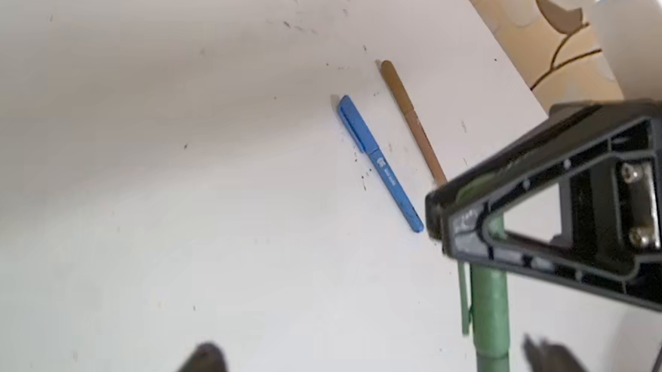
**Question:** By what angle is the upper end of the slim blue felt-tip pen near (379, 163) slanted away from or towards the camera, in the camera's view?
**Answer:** 3 deg away

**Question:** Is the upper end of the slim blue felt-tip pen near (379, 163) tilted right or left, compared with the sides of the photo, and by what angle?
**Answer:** 32 deg left

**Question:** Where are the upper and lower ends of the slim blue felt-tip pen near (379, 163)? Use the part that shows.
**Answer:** (338, 97) and (421, 232)

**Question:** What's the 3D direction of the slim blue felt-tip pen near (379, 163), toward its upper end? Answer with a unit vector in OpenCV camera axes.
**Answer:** [-0.54, -0.84, 0.08]

